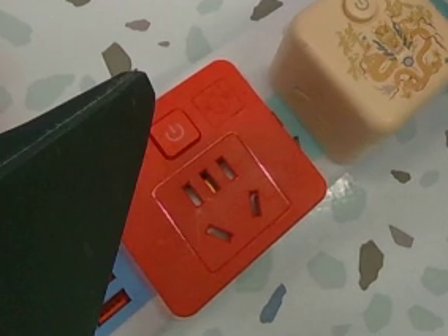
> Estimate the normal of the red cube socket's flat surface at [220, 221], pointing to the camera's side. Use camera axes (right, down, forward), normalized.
[0.10, -0.20, -0.97]
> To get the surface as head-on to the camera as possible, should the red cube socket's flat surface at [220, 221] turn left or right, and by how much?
Turn it 6 degrees left
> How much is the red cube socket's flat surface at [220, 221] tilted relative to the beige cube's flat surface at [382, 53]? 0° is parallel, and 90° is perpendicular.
1 degree
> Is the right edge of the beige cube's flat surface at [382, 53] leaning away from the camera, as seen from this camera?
Yes
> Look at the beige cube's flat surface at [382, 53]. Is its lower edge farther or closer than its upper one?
Closer
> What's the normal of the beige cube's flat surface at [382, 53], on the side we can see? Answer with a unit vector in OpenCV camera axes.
[0.08, -0.20, -0.98]
